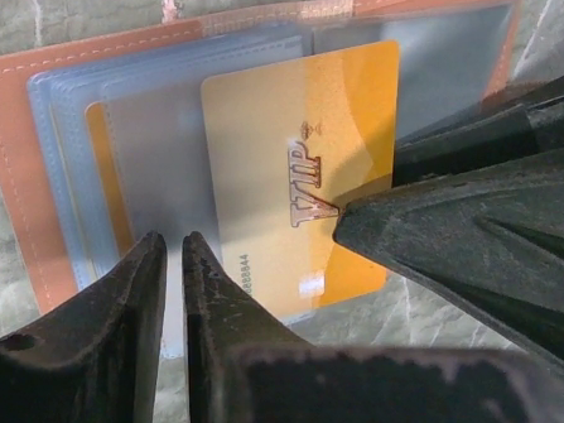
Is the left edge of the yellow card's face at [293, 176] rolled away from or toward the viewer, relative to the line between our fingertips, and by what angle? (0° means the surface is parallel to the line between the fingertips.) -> Toward the viewer by 9°
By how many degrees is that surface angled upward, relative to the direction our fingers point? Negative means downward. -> 24
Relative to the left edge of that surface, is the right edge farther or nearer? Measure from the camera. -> Farther
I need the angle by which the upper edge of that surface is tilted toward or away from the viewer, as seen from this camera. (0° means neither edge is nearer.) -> Toward the viewer by 28°
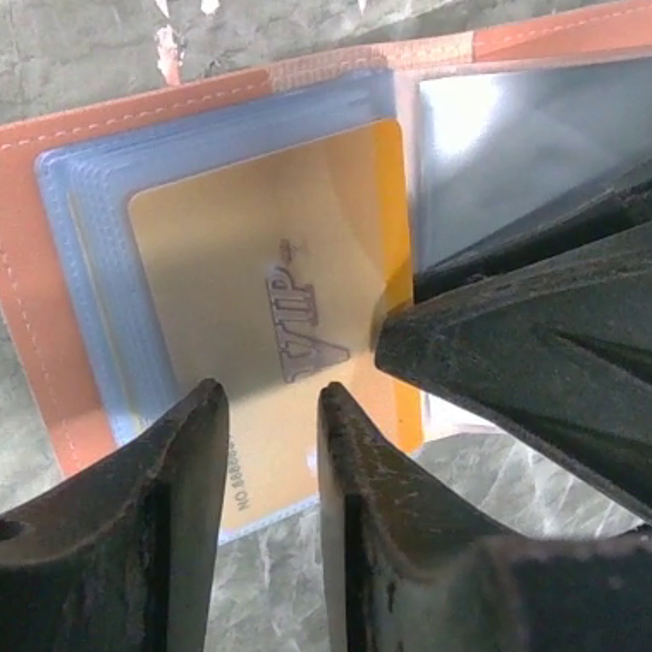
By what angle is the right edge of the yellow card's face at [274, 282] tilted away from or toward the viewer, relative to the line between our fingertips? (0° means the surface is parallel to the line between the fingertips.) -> Away from the viewer by 15°
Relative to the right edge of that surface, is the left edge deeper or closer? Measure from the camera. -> Closer
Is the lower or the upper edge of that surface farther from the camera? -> The lower edge
